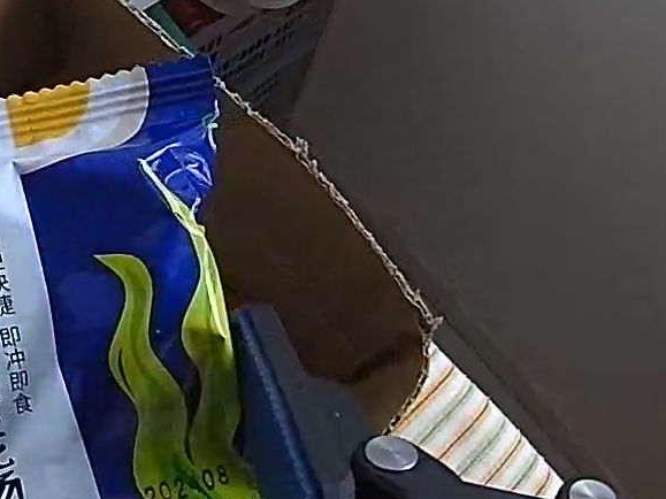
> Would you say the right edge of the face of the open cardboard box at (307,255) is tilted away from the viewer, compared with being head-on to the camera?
Nope
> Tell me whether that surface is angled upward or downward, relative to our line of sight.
Down
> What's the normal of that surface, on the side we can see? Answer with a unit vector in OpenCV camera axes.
[-0.65, 0.51, -0.56]
